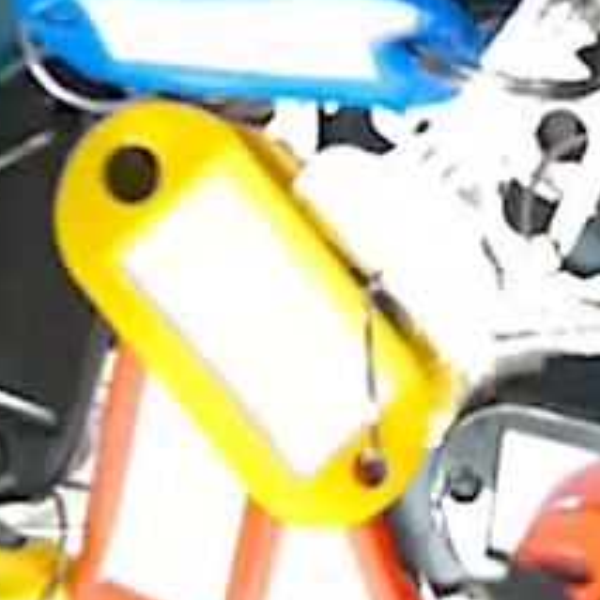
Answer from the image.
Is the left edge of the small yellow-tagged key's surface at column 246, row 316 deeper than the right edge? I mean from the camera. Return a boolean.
true
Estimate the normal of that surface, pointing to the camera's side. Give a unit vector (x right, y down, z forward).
[-0.32, 0.31, -0.90]
